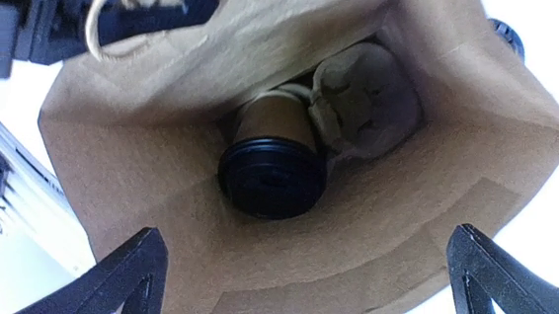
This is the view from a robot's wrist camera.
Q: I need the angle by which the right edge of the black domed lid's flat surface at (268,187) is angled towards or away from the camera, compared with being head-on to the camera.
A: towards the camera by 5°
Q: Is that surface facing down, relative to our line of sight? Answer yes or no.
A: yes
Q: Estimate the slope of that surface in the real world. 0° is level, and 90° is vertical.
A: 26°
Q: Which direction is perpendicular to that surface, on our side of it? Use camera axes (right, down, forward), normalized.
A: (-0.04, 0.58, -0.82)
